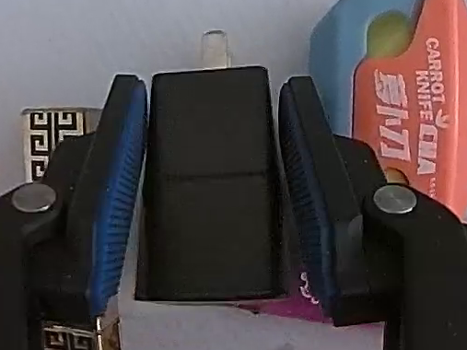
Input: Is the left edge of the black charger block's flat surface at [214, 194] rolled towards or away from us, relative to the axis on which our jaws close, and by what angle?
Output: 10 deg away
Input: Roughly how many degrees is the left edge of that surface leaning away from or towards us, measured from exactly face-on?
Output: 9 deg away
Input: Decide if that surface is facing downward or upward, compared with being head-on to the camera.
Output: Up
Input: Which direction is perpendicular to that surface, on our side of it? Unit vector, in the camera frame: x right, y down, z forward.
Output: (-0.13, -0.22, -0.97)
